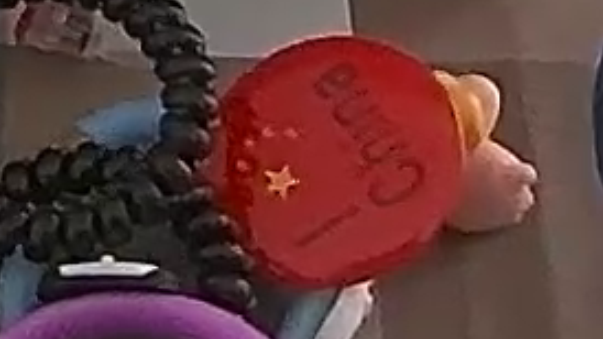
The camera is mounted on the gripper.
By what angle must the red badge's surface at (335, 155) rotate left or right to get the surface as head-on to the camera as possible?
Turn it 9 degrees right.
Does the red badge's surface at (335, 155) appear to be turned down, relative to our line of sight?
No.
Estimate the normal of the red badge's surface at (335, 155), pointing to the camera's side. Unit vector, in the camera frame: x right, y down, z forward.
[-0.17, -0.30, -0.94]
